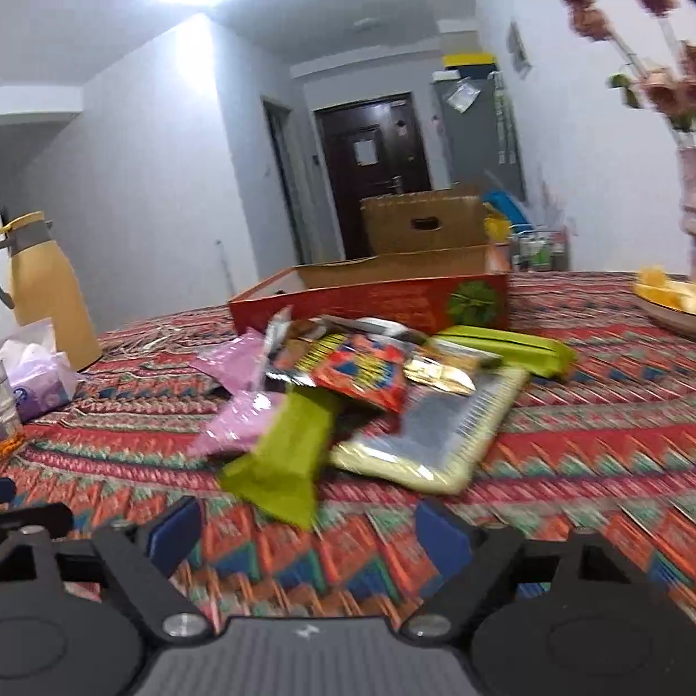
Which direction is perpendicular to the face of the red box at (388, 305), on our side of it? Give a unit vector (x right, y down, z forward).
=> (-0.24, 0.39, -0.89)
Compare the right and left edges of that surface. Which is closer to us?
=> Right
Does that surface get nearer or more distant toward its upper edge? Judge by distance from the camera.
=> Nearer
